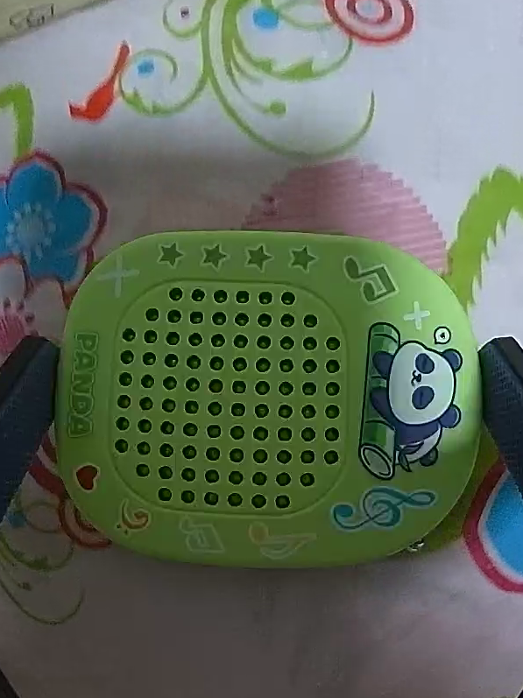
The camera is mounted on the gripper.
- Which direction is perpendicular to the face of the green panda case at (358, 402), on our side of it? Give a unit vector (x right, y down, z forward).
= [-0.02, -0.12, -0.99]
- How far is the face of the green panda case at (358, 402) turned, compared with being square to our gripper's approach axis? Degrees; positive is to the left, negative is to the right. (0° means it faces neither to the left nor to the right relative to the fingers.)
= 1
